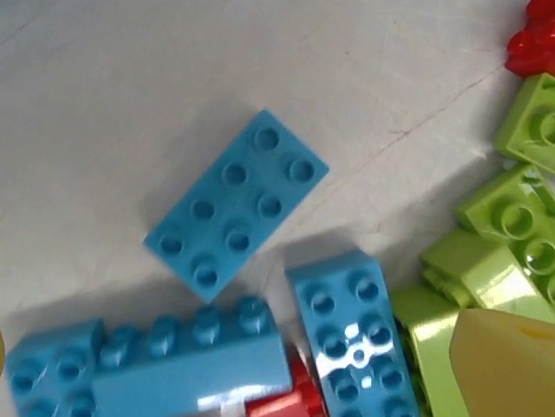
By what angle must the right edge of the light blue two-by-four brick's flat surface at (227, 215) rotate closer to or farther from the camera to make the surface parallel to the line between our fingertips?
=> turn it 3° closer to the camera
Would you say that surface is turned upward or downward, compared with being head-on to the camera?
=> downward
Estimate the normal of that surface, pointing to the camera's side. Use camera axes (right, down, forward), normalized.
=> (0.16, 0.14, -0.98)
